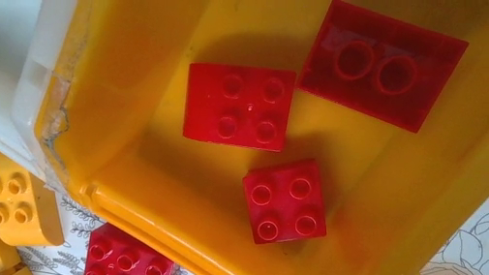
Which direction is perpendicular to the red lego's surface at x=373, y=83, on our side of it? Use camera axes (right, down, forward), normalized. (-0.18, 0.17, -0.97)
